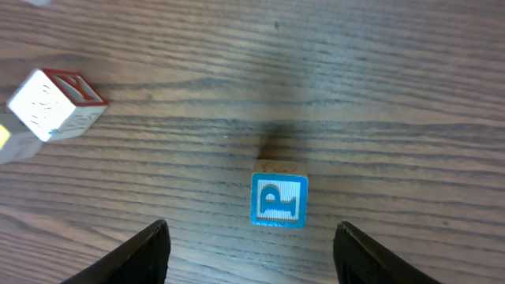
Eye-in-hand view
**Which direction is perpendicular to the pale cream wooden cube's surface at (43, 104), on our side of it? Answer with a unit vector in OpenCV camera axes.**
(-0.05, 0.17, -0.98)

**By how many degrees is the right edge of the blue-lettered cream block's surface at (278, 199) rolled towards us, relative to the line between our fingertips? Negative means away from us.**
6

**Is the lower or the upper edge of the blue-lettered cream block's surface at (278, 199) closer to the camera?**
upper

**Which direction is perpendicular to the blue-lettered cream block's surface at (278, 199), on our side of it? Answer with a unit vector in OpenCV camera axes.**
(-0.10, 0.15, -0.98)

